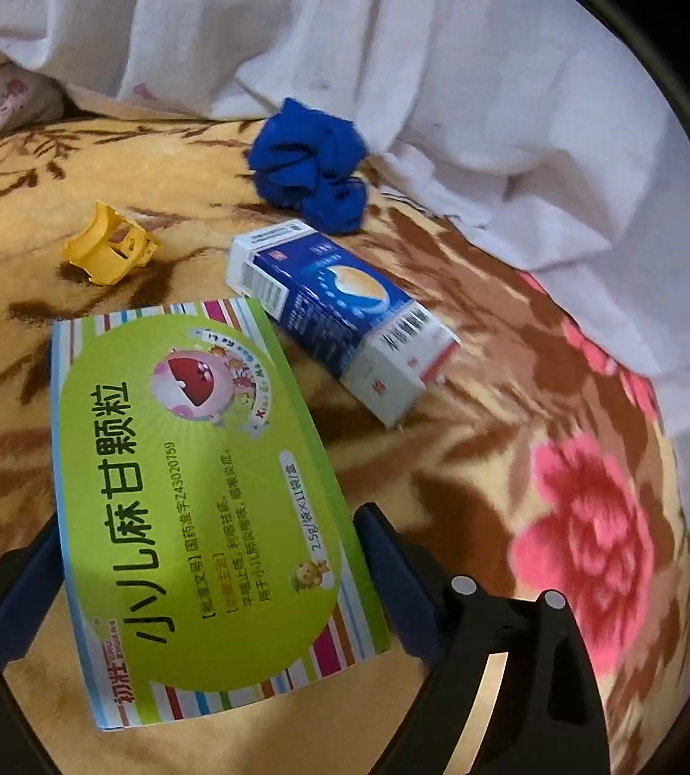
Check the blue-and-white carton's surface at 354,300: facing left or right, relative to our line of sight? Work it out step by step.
Normal (right, down, forward): x=0.34, y=-0.56, z=-0.75
Result: Right.
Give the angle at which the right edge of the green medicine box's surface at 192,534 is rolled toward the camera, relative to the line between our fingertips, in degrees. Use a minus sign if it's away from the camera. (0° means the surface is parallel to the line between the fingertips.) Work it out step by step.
Normal (right, down, forward): x=0.40, y=-0.59, z=-0.71
Line between the fingertips: x=0.94, y=0.02, z=0.34
Result: -7
